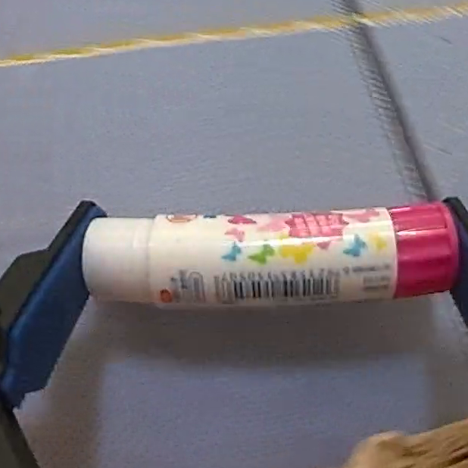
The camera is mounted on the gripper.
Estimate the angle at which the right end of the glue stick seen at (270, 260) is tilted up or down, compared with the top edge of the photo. 2 degrees up
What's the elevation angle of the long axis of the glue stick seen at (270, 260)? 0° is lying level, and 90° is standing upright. 2 degrees
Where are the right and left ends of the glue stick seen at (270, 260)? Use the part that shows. (457, 243) and (82, 257)
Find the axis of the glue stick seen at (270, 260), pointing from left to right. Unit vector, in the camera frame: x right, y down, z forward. [1.00, -0.03, -0.08]
